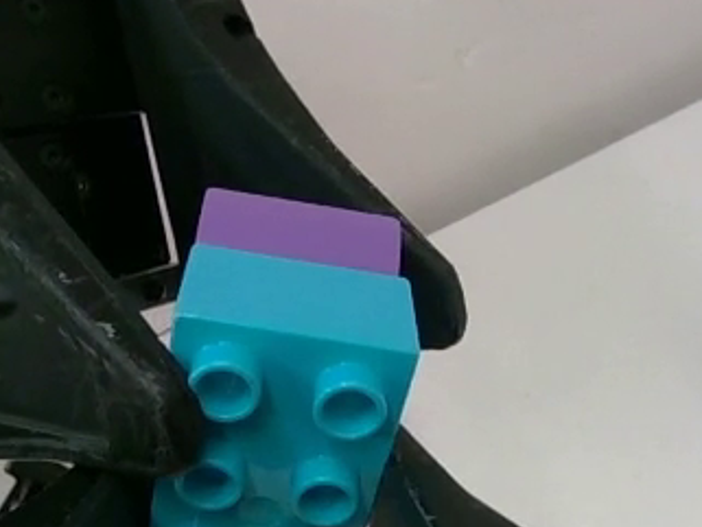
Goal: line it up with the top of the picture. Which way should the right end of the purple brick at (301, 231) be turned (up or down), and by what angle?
Turn it up by 9°
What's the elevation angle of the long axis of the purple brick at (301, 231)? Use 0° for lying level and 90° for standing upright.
41°
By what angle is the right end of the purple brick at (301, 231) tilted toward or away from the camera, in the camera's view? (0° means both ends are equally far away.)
Away by 5°
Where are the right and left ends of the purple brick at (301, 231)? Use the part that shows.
(403, 248) and (200, 214)
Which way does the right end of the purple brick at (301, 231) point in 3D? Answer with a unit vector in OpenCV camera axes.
(0.97, 0.16, 0.16)
